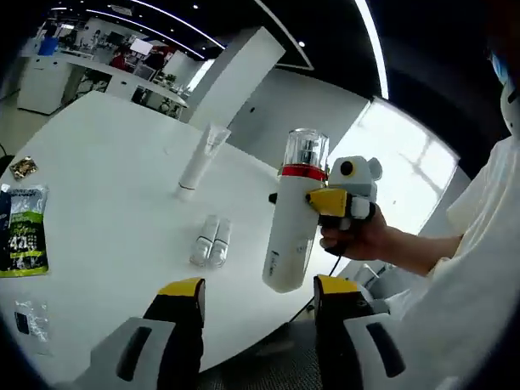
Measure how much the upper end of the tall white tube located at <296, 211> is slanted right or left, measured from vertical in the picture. right by 10°
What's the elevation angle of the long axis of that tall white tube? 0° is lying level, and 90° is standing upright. 57°
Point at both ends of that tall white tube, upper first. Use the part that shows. <308, 129> and <278, 292>
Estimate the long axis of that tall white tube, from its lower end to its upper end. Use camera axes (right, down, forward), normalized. [0.18, -0.98, 0.04]
